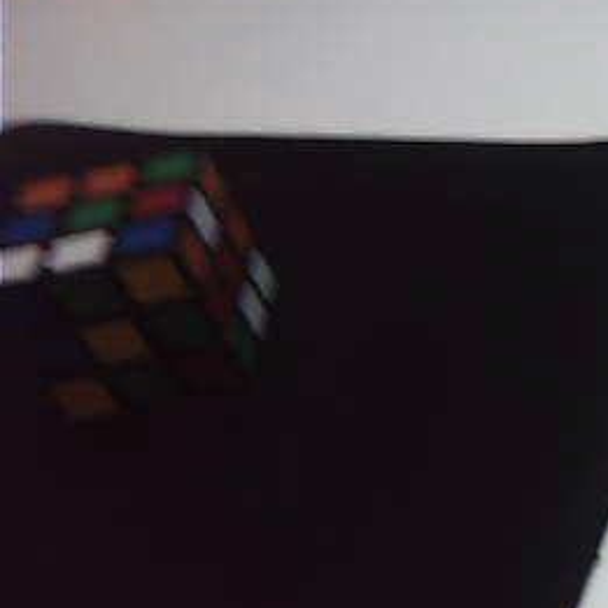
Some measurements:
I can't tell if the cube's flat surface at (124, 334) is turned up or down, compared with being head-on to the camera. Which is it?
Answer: Down
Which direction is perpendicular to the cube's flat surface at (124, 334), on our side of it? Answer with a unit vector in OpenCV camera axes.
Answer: x=-0.03, y=0.63, z=-0.78
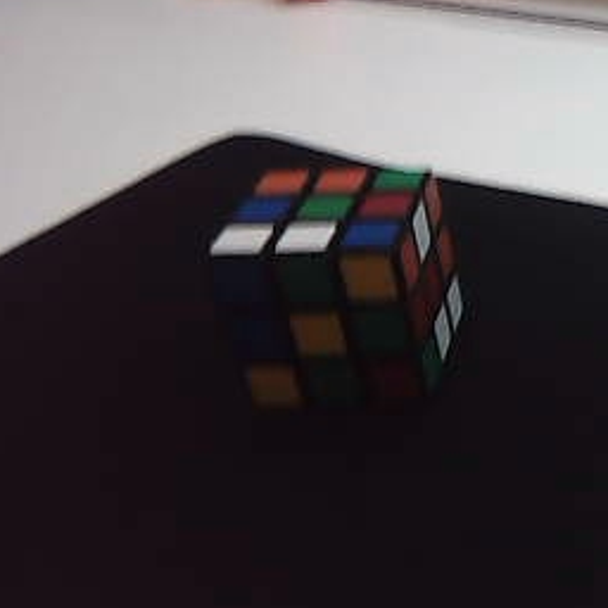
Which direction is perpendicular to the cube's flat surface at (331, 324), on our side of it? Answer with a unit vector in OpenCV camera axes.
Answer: x=-0.24, y=0.54, z=-0.81
